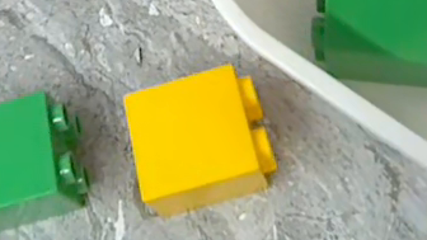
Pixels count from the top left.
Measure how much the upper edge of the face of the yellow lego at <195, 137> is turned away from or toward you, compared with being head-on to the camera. 11 deg away
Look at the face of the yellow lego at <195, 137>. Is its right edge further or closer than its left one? Closer
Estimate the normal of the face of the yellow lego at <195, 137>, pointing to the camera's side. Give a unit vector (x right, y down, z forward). (-0.16, -0.21, -0.96)
